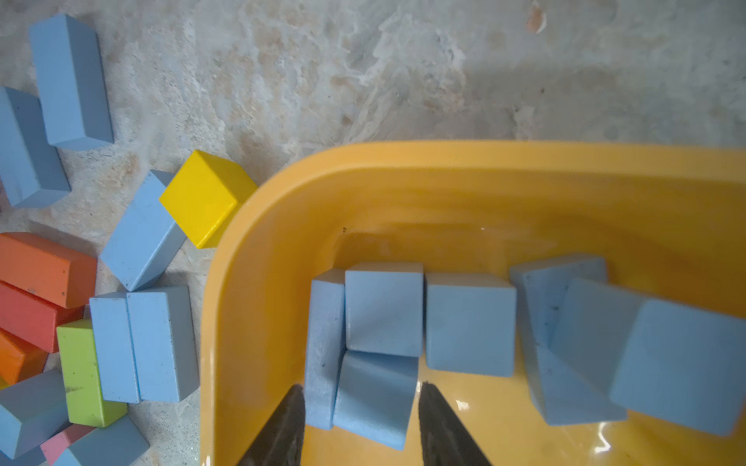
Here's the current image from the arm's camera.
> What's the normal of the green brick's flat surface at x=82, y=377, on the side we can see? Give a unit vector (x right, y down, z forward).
[-0.16, 0.05, -0.99]
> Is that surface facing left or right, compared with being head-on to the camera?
left
